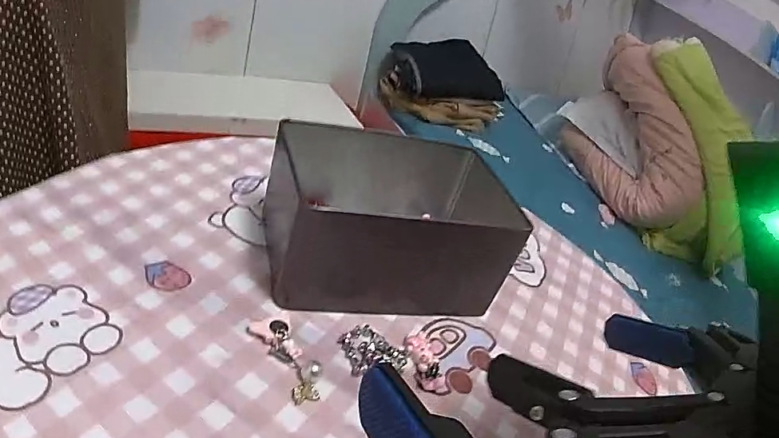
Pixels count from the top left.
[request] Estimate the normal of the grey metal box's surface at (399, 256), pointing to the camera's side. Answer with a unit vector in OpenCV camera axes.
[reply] x=0.28, y=0.61, z=-0.74
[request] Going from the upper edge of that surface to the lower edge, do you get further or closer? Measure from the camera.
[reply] Further.
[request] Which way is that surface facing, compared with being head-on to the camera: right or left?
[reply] Right.
